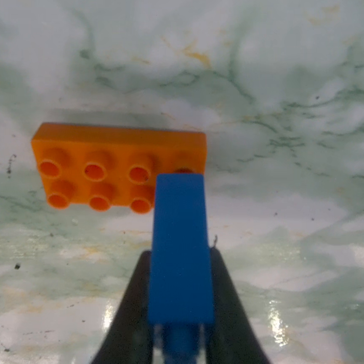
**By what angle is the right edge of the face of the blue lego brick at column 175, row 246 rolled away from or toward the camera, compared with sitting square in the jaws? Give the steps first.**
Normal (right, down, forward): x=0.07, y=-0.54, z=-0.84
Line between the fingertips: x=1.00, y=0.00, z=0.05
Result: 2 degrees away

